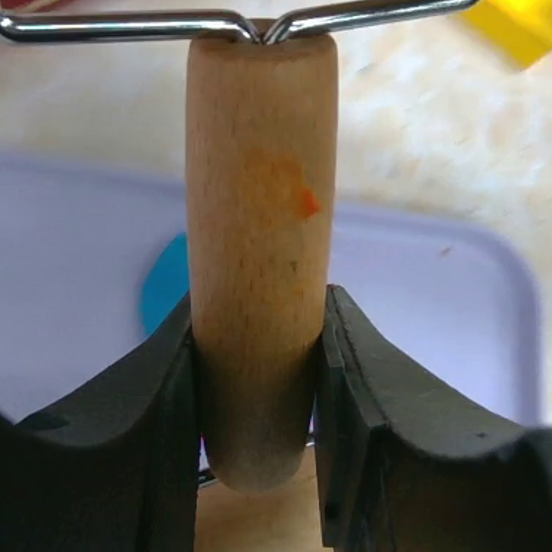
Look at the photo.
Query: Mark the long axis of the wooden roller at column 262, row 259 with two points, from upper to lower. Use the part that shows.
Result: column 264, row 36 and column 260, row 491
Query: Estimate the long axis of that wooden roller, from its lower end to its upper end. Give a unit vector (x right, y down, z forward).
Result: x=0.02, y=-0.87, z=-0.50
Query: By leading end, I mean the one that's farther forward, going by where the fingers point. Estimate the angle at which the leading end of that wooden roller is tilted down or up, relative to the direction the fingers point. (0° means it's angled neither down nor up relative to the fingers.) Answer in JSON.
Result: {"direction": "up", "degrees": 65}
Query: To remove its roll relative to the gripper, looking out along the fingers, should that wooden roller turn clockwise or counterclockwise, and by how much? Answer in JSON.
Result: {"turn": "counterclockwise", "degrees": 1}
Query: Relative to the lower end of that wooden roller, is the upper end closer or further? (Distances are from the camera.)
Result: Closer.
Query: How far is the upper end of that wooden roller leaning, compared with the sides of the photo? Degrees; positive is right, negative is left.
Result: 1
